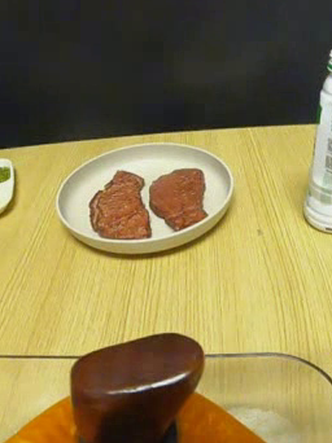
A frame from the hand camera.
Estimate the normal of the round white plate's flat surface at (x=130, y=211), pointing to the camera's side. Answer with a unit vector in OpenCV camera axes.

(-0.15, -0.76, -0.64)

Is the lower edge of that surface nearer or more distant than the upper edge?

Nearer.

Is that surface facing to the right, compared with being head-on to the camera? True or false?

False.

